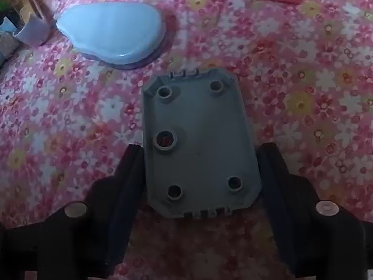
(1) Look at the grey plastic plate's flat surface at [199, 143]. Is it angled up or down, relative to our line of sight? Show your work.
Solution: Normal (right, down, forward): x=-0.12, y=-0.35, z=-0.93
Result: Up
